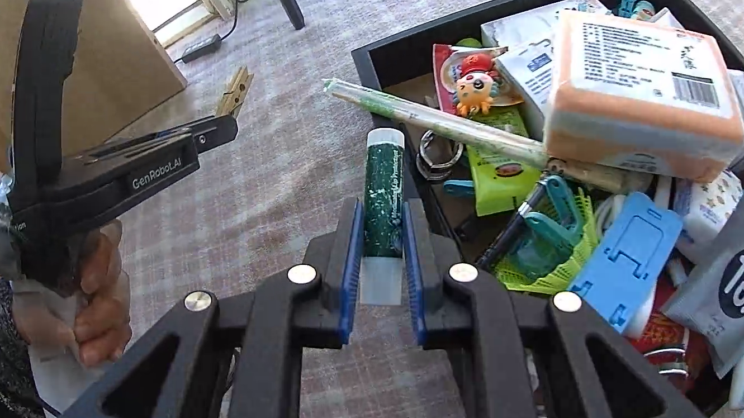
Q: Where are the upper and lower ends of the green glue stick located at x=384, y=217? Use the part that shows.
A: x=385, y=128 and x=382, y=305
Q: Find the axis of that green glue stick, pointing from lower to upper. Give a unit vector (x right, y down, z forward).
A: [0.03, -0.98, 0.21]
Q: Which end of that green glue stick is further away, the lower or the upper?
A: The upper end
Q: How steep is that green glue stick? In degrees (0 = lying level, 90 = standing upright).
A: 6 deg
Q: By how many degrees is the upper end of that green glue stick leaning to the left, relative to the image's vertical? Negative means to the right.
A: -1
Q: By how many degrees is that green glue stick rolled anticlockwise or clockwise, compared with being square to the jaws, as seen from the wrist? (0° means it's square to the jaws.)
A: 1 deg clockwise
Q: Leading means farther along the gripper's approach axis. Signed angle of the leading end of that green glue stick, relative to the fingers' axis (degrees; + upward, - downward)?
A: 48
